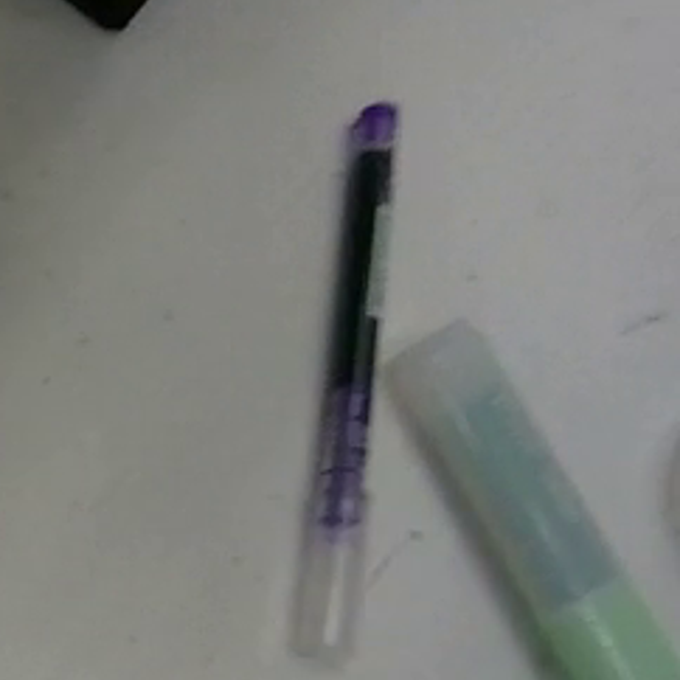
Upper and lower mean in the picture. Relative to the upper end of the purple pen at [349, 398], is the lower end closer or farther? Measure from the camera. Closer.
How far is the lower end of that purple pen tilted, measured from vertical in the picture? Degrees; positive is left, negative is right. 6
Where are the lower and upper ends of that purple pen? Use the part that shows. [324, 661] and [377, 107]
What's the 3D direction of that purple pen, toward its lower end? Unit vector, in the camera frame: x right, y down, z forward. (-0.03, 0.90, -0.43)
